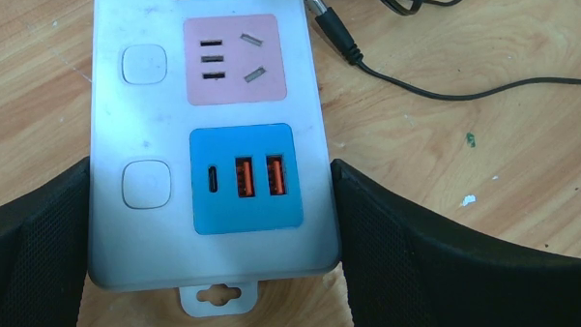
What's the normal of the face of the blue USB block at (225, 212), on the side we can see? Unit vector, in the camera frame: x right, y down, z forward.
x=0.19, y=-0.22, z=-0.96
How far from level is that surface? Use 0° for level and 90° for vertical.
0°
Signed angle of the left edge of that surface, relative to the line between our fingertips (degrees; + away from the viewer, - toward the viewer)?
-2
